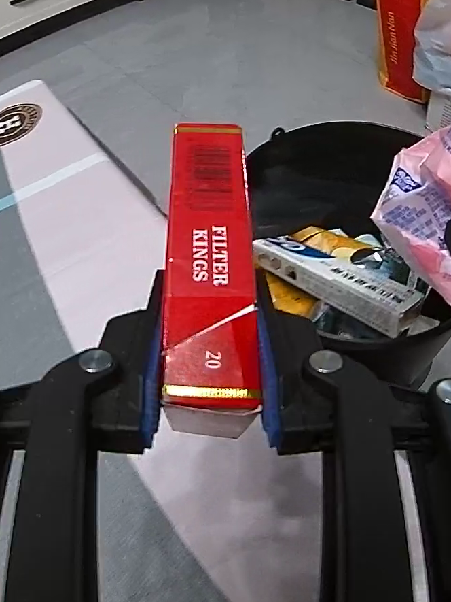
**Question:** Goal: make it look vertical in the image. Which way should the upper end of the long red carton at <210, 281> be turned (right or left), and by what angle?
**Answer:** 0 degrees

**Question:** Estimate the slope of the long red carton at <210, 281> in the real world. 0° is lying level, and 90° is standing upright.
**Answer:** 6 degrees

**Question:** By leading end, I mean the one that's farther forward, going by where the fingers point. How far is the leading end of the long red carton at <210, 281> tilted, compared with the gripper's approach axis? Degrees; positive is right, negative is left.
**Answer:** 0

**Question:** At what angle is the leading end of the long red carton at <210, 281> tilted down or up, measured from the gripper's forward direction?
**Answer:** Up by 34 degrees

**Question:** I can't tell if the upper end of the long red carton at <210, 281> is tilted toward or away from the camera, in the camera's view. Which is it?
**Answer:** Away from the camera

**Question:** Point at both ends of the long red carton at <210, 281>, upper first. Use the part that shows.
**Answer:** <209, 123> and <210, 437>

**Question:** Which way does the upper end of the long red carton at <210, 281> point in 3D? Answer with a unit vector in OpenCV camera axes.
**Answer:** (-0.02, -0.92, 0.40)

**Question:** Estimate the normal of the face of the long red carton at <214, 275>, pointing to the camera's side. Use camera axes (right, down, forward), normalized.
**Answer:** (0.09, -0.41, -0.91)

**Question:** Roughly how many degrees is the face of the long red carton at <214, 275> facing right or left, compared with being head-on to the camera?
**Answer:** Right by 4 degrees

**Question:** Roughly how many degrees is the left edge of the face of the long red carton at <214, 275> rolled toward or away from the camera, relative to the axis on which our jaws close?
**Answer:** Toward the camera by 2 degrees

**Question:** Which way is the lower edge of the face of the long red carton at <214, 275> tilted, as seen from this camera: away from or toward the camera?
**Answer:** Toward the camera

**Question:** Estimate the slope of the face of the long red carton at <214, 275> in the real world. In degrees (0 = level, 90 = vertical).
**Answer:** 11 degrees

